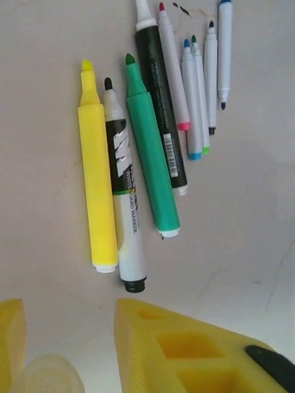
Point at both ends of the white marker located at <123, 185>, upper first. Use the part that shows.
<110, 77> and <135, 292>
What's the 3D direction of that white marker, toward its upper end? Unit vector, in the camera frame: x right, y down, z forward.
x=-0.10, y=-0.98, z=-0.15
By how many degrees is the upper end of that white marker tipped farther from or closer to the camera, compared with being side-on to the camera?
closer by 7°
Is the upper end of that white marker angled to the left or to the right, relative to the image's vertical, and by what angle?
left by 7°
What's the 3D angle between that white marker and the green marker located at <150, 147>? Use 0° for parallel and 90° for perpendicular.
9°
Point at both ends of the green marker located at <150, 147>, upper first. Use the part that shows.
<128, 54> and <170, 237>
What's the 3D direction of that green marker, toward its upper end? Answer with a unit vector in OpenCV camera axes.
x=-0.22, y=-0.94, z=-0.25
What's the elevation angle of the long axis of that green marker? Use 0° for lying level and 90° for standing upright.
1°
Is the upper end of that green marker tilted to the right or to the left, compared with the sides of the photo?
left
